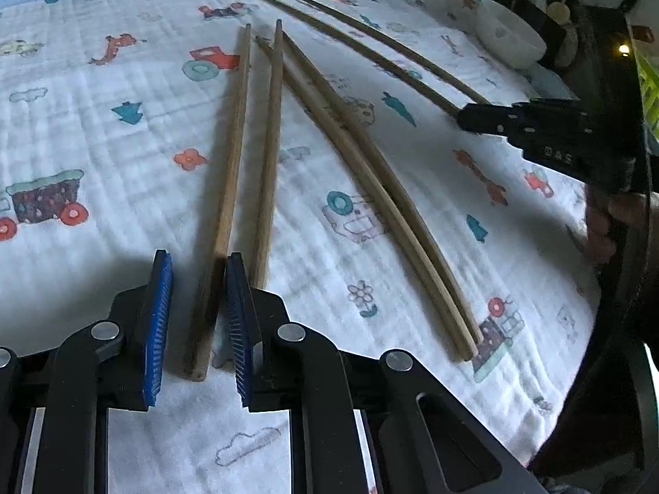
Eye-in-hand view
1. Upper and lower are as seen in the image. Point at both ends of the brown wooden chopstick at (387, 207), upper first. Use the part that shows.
(281, 67) and (470, 359)
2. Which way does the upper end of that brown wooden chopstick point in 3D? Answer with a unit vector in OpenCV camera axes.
(-0.48, -0.84, 0.27)
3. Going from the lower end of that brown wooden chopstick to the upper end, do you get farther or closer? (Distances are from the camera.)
Farther
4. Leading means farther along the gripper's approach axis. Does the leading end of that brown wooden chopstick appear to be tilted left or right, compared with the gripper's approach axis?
Left
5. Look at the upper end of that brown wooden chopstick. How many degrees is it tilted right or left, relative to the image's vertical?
Left by 33°
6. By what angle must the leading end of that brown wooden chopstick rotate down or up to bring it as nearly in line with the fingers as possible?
Turn it down by 37°
